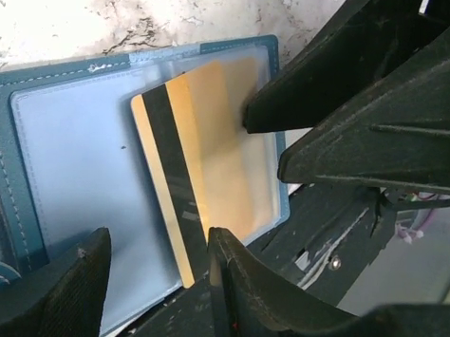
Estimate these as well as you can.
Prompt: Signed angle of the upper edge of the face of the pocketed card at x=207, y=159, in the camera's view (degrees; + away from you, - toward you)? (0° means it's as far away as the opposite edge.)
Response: -6

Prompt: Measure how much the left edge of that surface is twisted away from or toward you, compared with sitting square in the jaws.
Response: 43° toward

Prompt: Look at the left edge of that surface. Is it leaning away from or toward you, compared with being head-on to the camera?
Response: toward

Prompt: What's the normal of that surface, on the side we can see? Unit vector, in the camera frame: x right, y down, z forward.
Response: [0.77, 0.09, -0.64]

